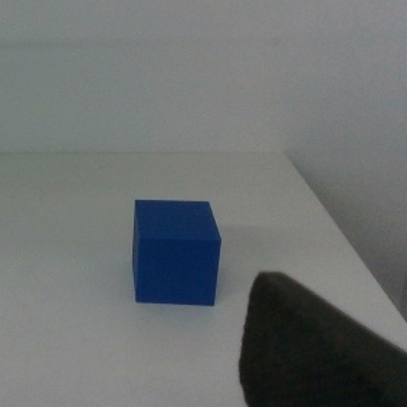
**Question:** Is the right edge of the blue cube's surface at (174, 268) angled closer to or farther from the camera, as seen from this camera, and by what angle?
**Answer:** farther from the camera by 6 degrees

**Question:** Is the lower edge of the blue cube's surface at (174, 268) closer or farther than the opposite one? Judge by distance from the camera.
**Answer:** farther

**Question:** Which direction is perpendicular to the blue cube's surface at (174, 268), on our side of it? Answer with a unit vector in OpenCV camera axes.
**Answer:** x=0.13, y=0.47, z=-0.87

